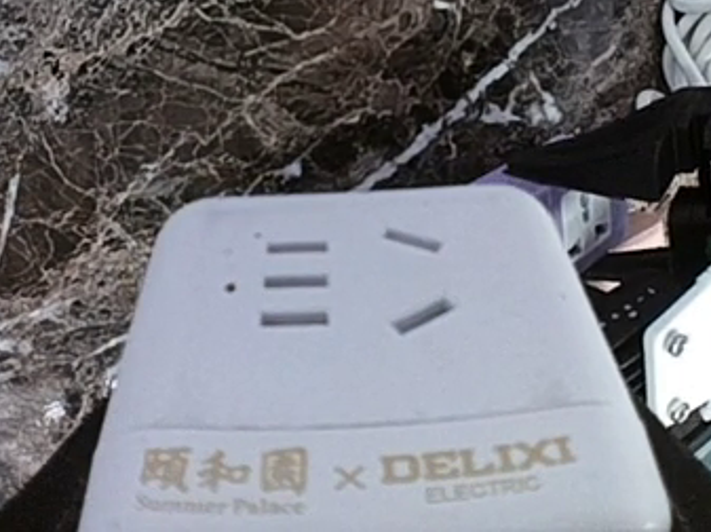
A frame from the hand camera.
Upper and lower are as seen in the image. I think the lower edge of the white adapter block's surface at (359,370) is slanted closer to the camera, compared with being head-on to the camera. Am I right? yes
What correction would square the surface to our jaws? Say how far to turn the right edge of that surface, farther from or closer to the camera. turn it closer to the camera by 1°
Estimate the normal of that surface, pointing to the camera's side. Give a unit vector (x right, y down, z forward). [-0.02, -0.71, -0.70]
